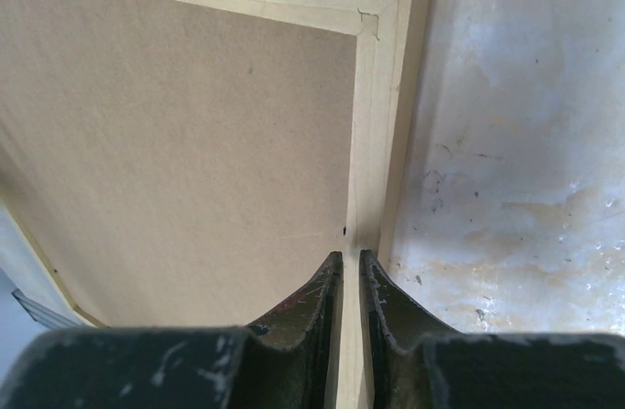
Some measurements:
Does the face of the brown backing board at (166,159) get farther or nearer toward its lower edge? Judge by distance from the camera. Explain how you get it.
Normal (right, down, forward): (-0.54, 0.51, -0.67)
Result: farther
